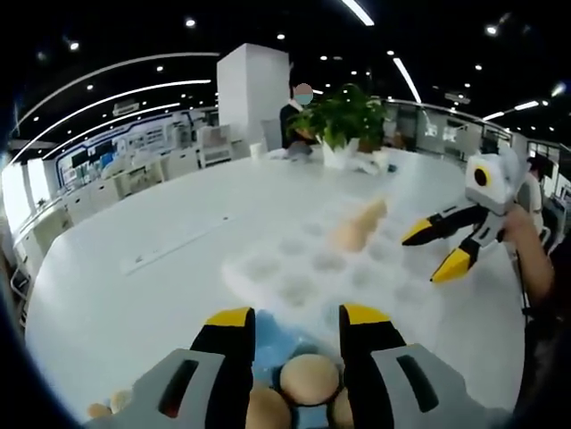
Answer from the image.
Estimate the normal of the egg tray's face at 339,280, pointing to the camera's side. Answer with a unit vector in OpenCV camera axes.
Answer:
(-0.04, -0.89, -0.46)
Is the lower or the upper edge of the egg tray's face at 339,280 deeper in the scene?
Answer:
upper
